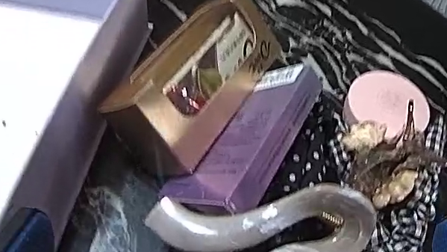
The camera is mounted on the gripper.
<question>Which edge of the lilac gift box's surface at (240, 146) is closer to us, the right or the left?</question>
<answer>right</answer>
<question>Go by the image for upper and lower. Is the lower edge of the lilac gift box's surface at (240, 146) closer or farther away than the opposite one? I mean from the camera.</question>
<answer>closer</answer>
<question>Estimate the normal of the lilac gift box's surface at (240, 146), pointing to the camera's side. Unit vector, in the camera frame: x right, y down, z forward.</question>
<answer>[-0.53, -0.70, -0.48]</answer>
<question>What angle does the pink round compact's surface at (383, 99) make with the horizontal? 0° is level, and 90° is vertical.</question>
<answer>2°</answer>
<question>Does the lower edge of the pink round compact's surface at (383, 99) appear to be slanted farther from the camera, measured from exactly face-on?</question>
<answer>nope</answer>
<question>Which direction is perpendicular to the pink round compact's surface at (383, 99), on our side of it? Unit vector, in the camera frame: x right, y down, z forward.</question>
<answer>[0.04, -0.60, -0.80]</answer>
